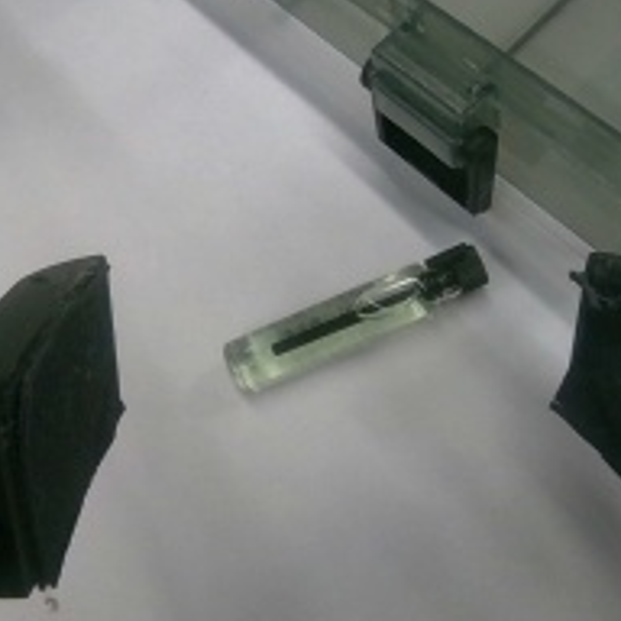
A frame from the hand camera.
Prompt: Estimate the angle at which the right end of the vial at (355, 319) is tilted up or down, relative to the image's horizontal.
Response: up by 24°

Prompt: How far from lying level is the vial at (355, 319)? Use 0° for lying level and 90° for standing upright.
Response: 5°

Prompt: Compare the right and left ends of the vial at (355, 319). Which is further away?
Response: left

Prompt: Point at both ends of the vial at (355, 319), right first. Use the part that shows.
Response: (481, 262) and (232, 375)

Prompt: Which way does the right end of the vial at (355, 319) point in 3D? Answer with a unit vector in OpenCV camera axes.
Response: (0.89, -0.41, -0.21)

